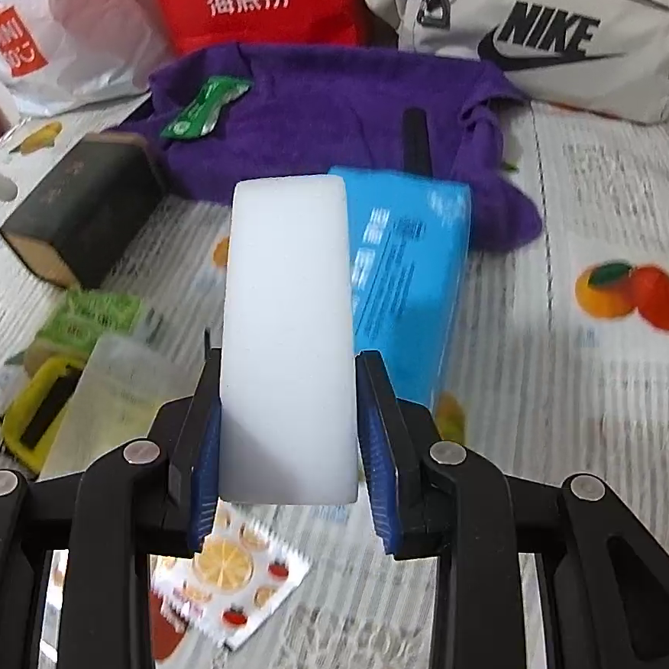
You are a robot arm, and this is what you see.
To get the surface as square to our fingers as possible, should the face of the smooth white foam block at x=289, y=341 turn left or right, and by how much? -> Turn it right by 5 deg
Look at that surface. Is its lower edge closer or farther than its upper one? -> Closer
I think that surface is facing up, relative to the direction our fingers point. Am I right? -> Yes
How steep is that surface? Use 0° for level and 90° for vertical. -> 17 deg
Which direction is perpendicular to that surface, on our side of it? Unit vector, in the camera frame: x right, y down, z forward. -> x=0.01, y=-0.28, z=-0.96
